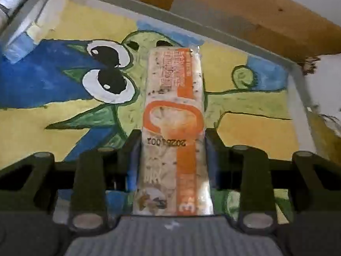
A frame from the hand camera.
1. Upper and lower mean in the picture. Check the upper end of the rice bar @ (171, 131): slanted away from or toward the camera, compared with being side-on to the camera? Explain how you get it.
Ends: upper (170, 46); lower (173, 216)
Axis, lower to upper (right, down, forward): (-0.01, -0.89, 0.46)
Result: away
